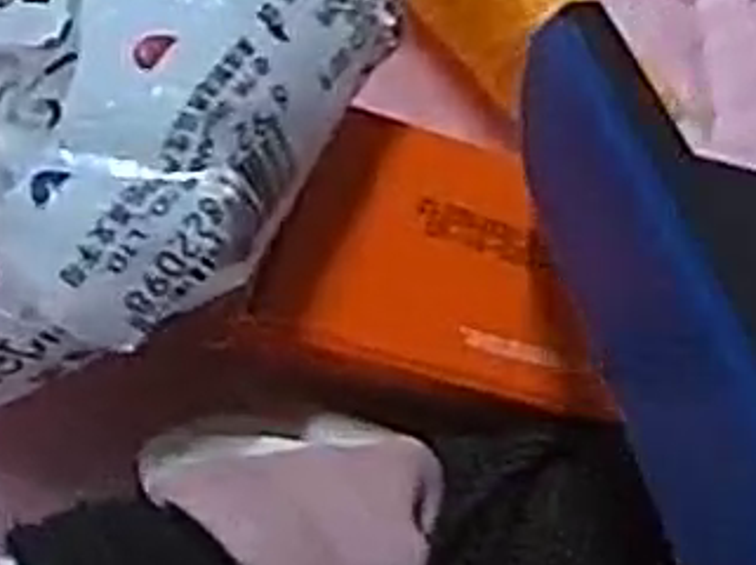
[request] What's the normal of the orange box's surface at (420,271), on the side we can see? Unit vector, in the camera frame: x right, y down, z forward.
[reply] (0.32, -0.16, -0.93)
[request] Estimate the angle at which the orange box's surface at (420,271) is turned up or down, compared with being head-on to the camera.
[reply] Up by 10 degrees.
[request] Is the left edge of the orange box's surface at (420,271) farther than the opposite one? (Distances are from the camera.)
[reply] No.
